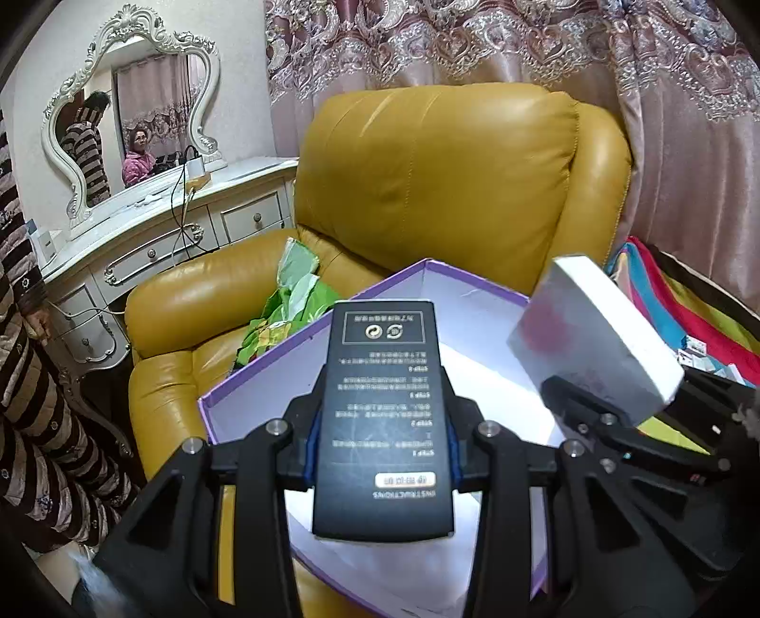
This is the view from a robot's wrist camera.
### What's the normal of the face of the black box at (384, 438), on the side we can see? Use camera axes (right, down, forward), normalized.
x=-0.06, y=-0.64, z=-0.77

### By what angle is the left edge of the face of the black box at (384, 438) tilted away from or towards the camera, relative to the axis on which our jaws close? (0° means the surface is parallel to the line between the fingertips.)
4 degrees away

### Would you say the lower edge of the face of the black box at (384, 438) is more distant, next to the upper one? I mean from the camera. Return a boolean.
false

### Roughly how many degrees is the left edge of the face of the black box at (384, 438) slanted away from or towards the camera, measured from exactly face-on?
3 degrees away

